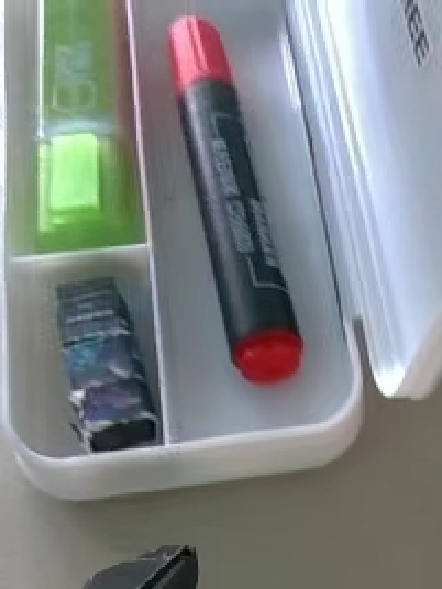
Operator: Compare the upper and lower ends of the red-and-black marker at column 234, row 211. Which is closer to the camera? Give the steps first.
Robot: Ends: upper column 189, row 16; lower column 273, row 382
Axis, lower to upper (right, down, forward): (-0.15, -0.77, 0.62)
Result: lower
